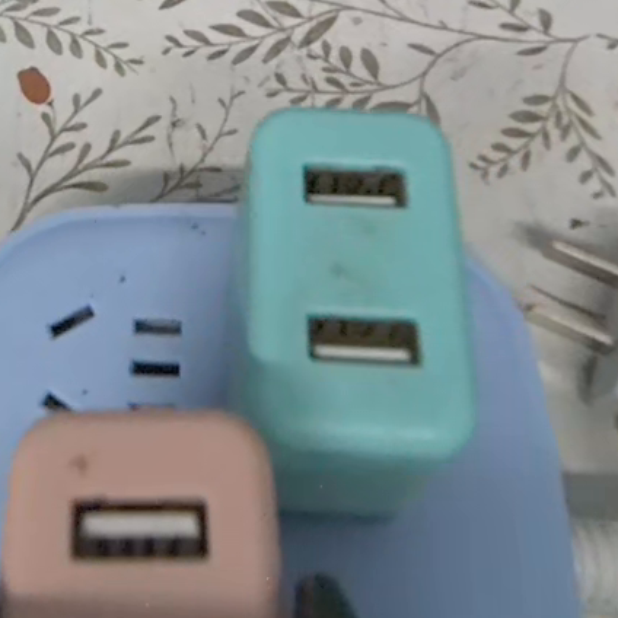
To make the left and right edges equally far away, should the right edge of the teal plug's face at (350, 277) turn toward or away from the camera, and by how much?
turn it 6° toward the camera
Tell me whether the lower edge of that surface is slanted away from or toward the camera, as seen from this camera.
toward
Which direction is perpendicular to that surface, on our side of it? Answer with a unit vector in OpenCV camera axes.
x=0.06, y=-0.31, z=-0.95
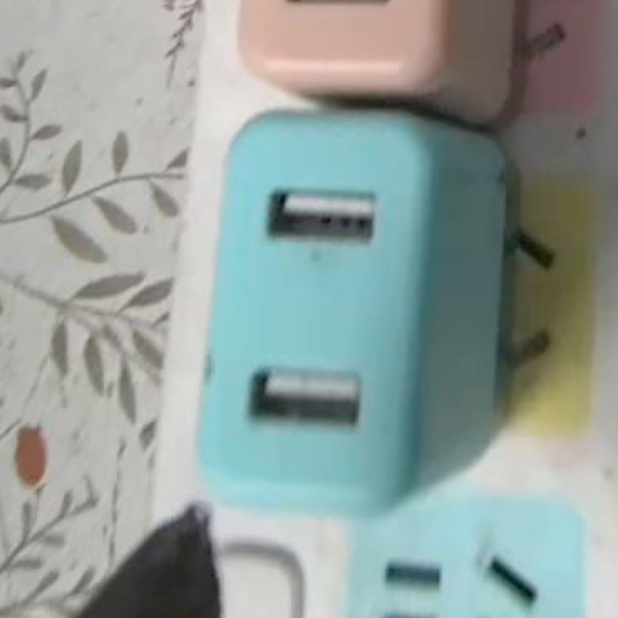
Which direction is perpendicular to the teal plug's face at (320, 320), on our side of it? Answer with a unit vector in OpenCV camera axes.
x=-0.38, y=0.06, z=-0.92
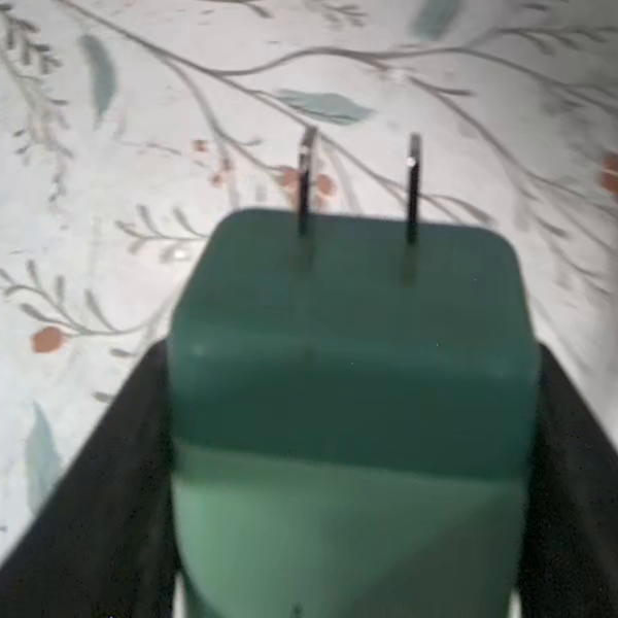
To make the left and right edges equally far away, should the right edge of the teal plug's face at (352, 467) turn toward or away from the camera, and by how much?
turn it 5° away from the camera
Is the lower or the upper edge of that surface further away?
lower
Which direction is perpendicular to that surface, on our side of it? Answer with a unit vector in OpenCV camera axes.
x=-0.11, y=0.54, z=-0.83
